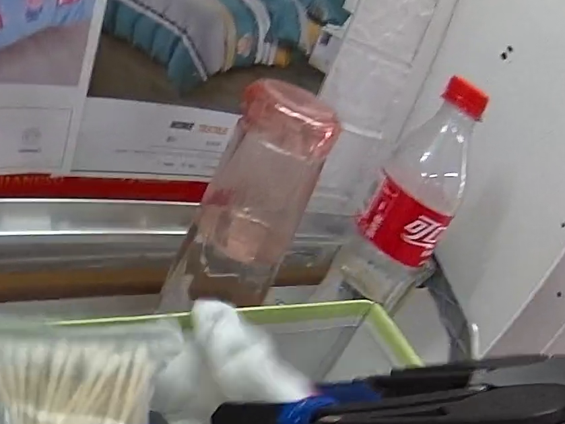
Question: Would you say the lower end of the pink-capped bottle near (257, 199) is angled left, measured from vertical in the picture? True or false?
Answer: True

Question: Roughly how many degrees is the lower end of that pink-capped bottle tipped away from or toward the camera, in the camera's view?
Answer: 22 degrees away

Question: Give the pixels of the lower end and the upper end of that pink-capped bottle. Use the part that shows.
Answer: (204, 307) and (306, 91)

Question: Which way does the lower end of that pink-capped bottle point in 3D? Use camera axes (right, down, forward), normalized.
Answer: (-0.43, 0.83, 0.34)

